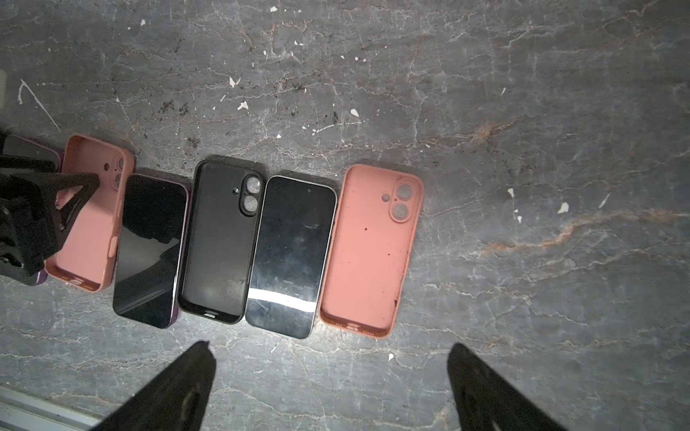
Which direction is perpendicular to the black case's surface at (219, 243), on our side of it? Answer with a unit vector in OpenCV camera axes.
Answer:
x=-0.03, y=0.08, z=-1.00
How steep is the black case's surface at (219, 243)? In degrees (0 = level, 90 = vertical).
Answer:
1°
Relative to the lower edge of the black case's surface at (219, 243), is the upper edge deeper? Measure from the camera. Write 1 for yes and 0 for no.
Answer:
0
